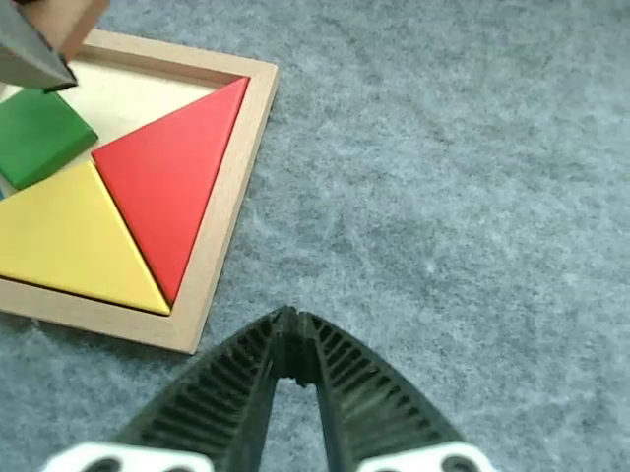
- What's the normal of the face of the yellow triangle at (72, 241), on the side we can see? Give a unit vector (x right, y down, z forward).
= (0.01, -0.34, -0.94)
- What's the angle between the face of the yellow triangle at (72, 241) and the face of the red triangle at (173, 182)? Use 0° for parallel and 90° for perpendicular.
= 1°
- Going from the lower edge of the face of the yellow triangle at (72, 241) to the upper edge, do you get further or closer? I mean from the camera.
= further
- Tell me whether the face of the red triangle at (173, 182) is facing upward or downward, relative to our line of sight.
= up
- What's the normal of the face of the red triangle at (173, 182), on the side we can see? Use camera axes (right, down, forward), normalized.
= (0.03, -0.35, -0.94)
